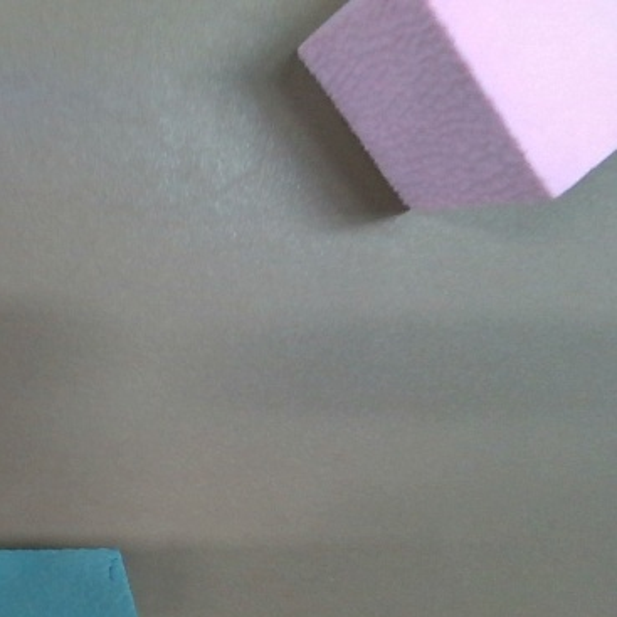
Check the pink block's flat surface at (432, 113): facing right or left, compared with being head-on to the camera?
Left.
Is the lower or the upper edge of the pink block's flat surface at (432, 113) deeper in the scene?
The lower edge.
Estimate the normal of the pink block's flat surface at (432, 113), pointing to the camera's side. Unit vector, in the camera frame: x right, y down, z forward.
x=-0.74, y=0.63, z=-0.24
